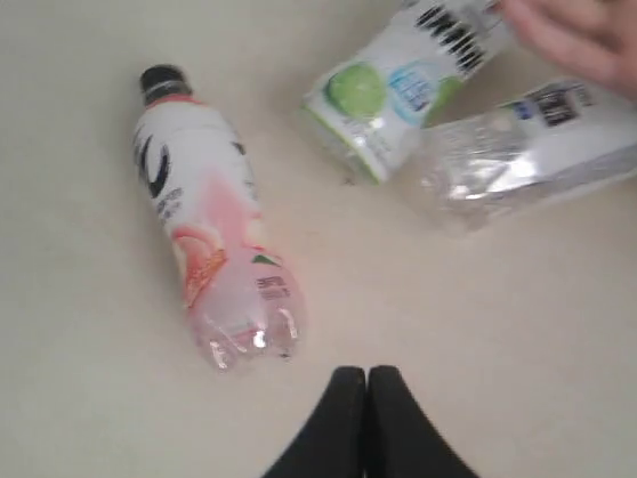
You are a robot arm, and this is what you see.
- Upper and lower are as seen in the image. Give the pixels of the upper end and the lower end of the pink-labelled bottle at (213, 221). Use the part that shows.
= (161, 65) and (261, 366)
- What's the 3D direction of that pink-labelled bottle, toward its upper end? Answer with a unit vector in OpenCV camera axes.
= [-0.34, -0.86, 0.39]
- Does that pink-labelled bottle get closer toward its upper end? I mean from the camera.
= Nope.
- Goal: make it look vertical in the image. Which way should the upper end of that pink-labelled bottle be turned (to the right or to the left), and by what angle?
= Turn it 18 degrees to the right.
